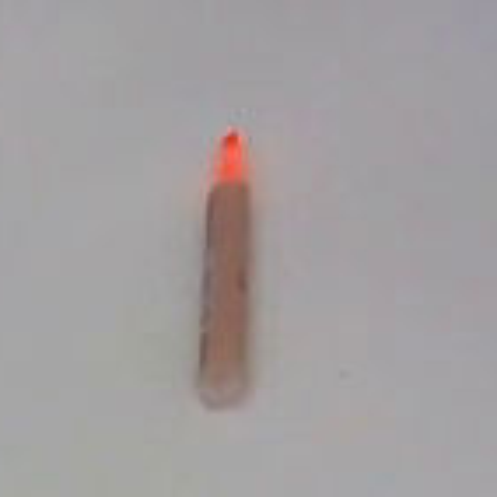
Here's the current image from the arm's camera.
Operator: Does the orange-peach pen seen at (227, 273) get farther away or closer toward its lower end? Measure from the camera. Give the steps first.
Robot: Ends: lower (223, 406); upper (232, 132)
Axis, upper to lower (right, down, forward): (0.05, 0.70, -0.71)
Result: closer
